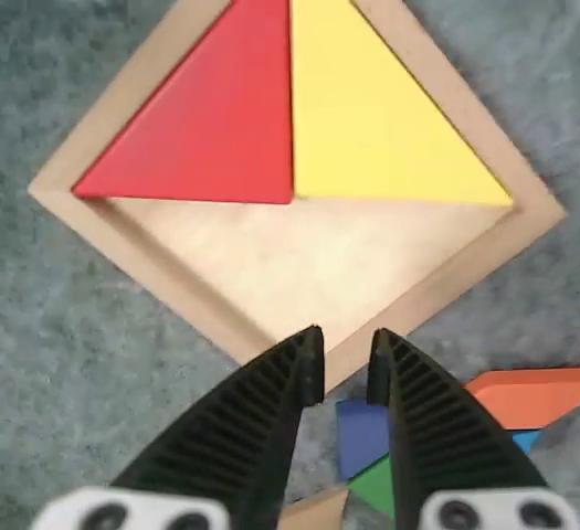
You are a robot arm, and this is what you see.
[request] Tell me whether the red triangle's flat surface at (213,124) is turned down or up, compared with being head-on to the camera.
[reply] Down.
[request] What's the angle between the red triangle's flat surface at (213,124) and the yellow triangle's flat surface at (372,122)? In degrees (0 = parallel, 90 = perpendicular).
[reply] 1°.
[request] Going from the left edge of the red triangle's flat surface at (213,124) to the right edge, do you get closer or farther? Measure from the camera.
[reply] Closer.
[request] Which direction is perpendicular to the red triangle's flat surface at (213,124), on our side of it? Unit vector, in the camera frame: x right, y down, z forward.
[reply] x=-0.13, y=0.42, z=-0.90
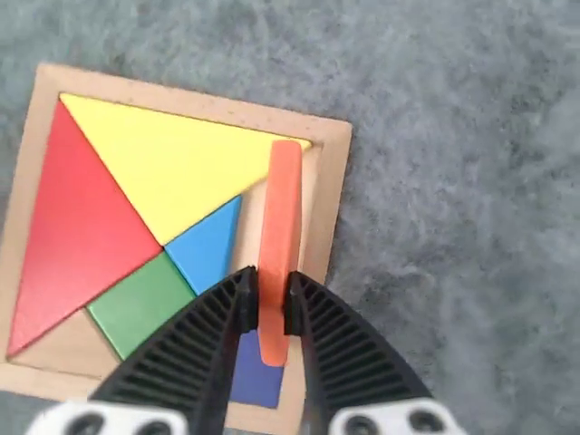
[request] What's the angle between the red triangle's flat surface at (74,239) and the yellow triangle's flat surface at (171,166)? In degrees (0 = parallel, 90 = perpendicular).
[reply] 1°.
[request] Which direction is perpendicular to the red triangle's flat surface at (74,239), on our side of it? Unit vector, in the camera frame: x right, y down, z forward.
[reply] x=0.01, y=-0.05, z=-1.00
